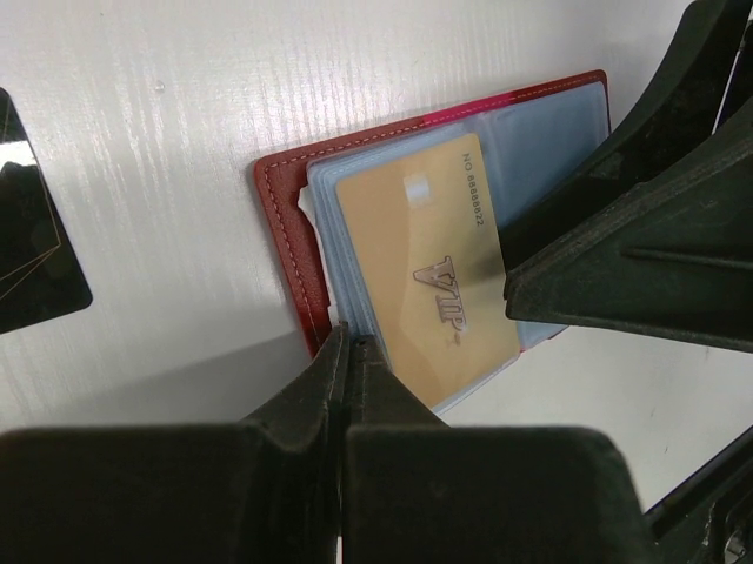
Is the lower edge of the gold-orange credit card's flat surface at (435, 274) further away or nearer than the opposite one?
Further away.
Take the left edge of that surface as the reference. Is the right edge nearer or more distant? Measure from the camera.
More distant.
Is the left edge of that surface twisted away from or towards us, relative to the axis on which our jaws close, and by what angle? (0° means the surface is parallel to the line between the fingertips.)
27° towards us.
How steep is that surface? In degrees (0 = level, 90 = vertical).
3°.
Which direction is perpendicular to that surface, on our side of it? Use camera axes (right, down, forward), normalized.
(0.45, 0.15, -0.88)
